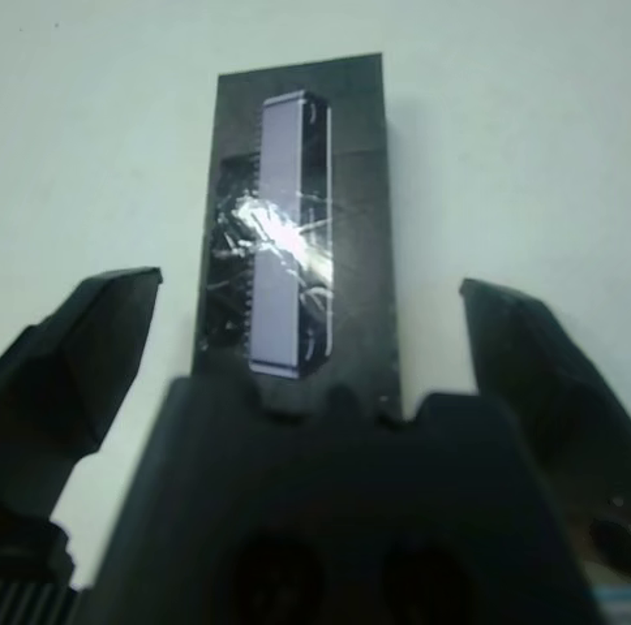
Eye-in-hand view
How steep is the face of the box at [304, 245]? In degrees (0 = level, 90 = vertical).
1 degree
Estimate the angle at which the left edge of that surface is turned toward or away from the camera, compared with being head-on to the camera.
away from the camera by 12 degrees
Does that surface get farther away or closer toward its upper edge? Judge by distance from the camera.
farther away
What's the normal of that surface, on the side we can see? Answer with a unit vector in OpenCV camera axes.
x=-0.17, y=-0.24, z=-0.96
